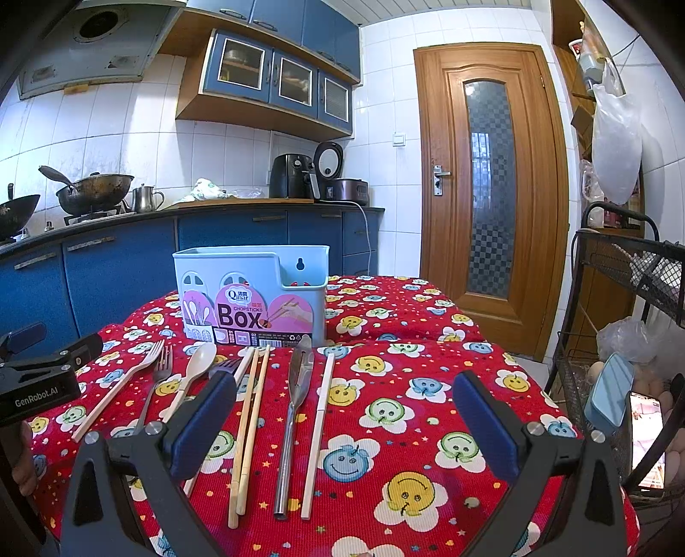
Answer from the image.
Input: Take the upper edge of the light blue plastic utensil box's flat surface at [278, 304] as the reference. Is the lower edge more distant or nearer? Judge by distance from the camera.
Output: More distant
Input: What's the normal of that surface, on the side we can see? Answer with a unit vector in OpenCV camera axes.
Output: x=0.07, y=0.23, z=-0.97
